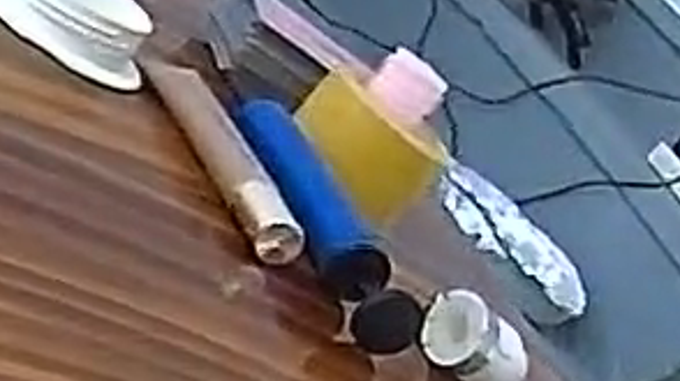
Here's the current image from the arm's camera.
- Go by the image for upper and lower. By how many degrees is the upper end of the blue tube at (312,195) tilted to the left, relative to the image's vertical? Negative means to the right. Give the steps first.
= Ends: upper (250,97); lower (370,295)
Result: 31
